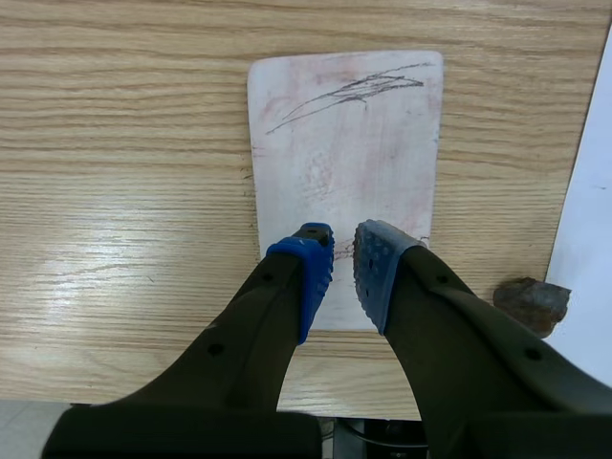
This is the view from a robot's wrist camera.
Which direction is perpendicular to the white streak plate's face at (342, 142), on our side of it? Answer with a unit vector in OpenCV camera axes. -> (-0.05, 0.36, -0.93)
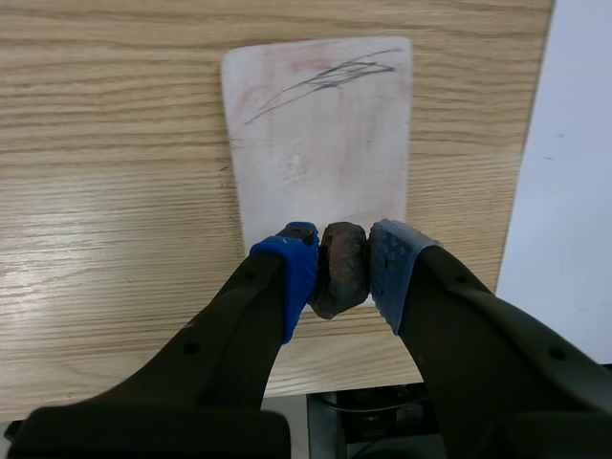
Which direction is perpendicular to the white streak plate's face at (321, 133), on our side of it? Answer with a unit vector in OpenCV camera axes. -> (0.11, 0.40, -0.91)
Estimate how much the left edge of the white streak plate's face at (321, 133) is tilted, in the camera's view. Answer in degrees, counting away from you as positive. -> -9
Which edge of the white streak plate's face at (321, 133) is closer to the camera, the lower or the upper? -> upper
